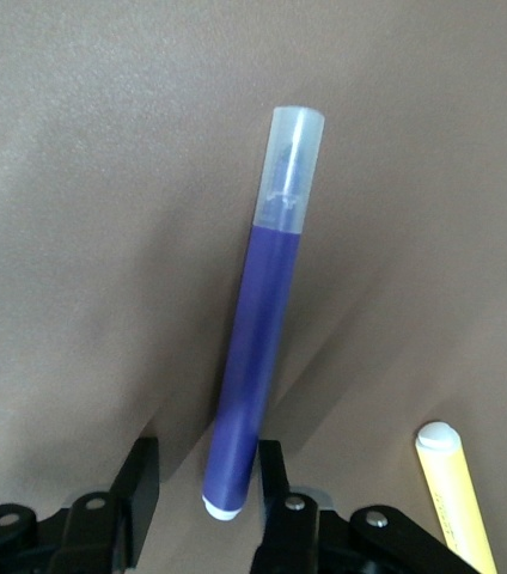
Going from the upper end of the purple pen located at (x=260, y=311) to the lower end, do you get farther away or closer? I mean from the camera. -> Farther away
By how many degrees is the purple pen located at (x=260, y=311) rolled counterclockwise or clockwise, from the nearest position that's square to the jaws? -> Clockwise by 12 deg
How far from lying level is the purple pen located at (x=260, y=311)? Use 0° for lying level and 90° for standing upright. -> 2 deg
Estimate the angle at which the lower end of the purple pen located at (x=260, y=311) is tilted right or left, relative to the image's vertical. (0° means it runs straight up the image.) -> Left by 11 deg
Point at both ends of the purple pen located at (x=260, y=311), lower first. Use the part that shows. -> (x=219, y=519) and (x=301, y=107)
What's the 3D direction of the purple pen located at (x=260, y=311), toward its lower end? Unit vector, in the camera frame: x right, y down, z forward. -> (-0.19, 0.98, 0.11)
